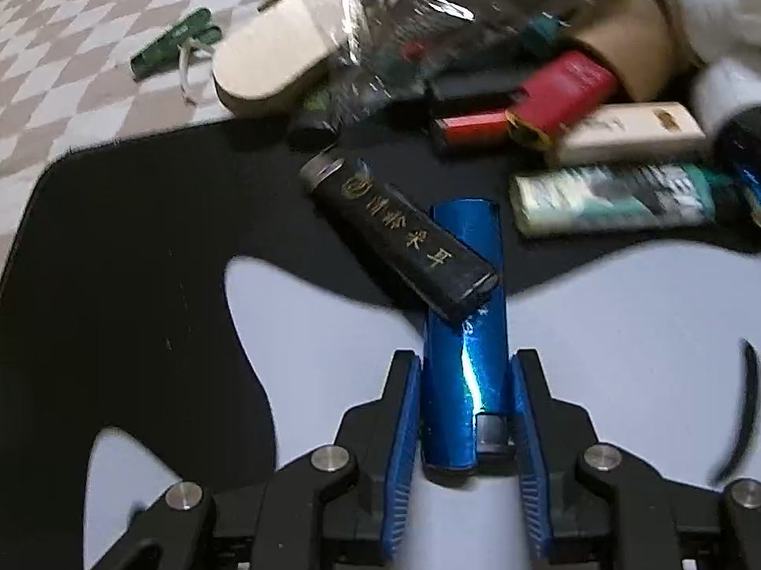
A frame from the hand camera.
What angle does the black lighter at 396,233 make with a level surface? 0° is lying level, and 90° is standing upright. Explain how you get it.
Ends: right 482,308; left 311,157
Axis, left to right (right, down, forward): [0.60, 0.59, -0.54]
Up: [-0.11, -0.50, -0.86]
Result: 6°
